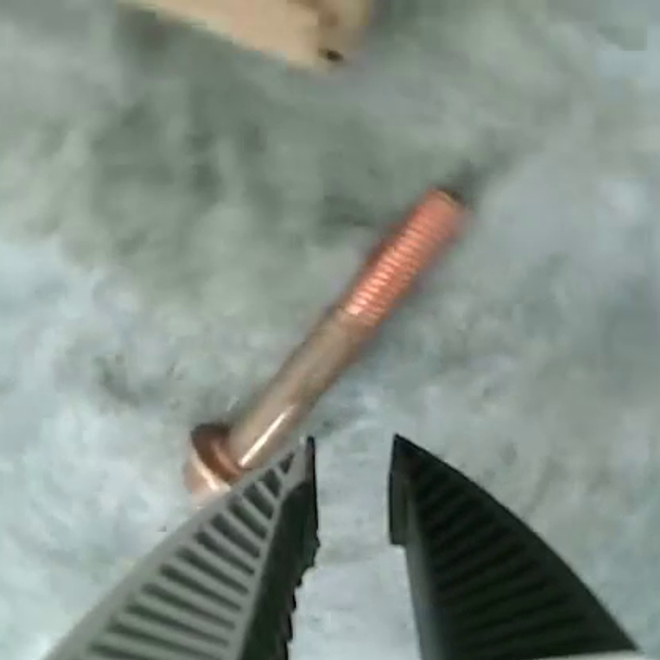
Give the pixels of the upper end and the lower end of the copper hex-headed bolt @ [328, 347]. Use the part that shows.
[457, 197] and [198, 498]

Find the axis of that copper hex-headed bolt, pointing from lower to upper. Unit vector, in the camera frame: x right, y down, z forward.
[0.63, -0.73, -0.26]

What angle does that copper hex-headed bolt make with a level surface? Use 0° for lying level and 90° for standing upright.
1 deg

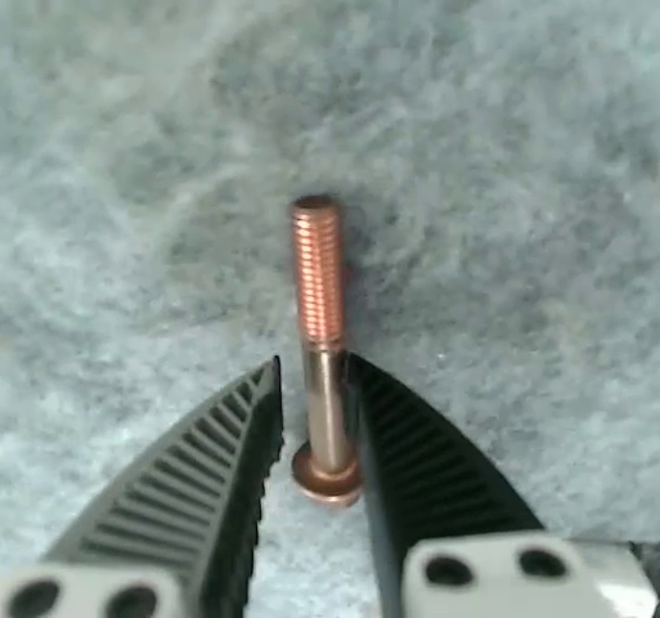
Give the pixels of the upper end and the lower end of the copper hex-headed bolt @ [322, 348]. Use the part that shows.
[318, 196] and [326, 506]

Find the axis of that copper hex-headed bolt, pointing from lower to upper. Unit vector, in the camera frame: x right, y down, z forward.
[-0.02, -0.89, -0.46]

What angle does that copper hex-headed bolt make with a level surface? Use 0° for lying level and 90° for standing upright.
4 deg

